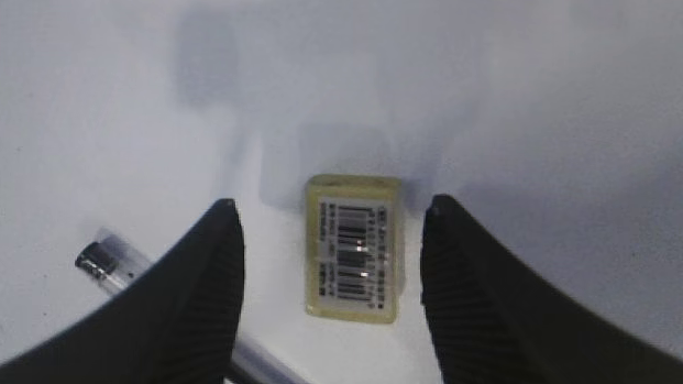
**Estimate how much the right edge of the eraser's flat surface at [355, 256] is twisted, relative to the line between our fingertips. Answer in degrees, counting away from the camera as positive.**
-15

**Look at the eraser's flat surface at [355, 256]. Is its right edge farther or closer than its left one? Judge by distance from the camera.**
closer

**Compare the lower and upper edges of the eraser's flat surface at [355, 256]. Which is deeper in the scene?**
lower

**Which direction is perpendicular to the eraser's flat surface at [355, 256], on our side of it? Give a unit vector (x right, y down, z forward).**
[-0.21, 0.22, -0.95]

